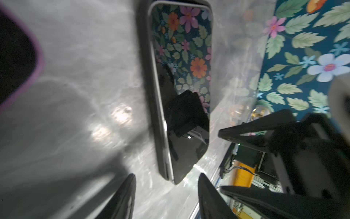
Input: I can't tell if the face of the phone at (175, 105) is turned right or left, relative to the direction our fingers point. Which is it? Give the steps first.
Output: Normal (right, down, forward): (0.67, 0.20, -0.72)
Fingers: (-0.06, -0.44, 0.90)
Result: Right.
